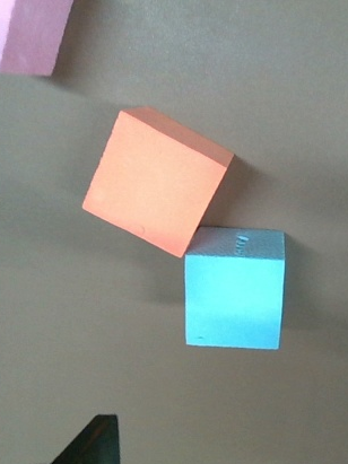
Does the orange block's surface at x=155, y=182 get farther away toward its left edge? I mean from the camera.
yes
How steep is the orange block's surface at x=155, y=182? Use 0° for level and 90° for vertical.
1°
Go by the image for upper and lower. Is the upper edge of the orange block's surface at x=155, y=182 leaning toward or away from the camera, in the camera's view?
toward
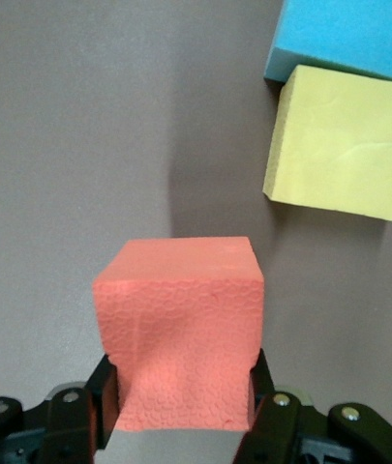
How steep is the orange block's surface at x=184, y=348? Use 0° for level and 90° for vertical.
1°
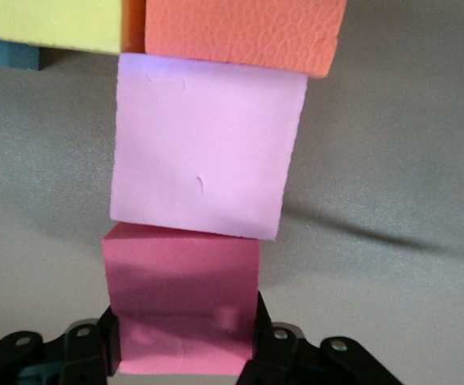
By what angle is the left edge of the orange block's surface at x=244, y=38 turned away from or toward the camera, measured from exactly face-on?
3° toward
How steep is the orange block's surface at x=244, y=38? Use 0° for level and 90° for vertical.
4°
